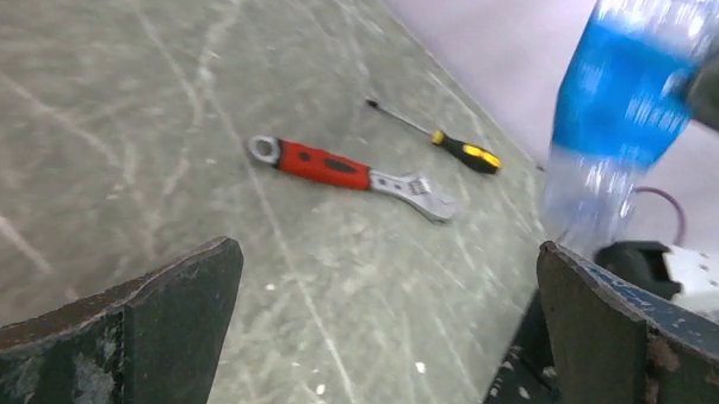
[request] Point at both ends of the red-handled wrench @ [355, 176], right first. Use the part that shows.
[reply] [459, 205] and [247, 145]
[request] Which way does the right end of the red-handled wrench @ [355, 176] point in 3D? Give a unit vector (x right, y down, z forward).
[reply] x=0.86, y=0.22, z=0.45
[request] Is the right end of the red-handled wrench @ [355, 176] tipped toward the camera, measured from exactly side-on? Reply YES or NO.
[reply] NO
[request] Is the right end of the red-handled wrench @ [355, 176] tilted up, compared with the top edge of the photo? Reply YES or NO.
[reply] NO
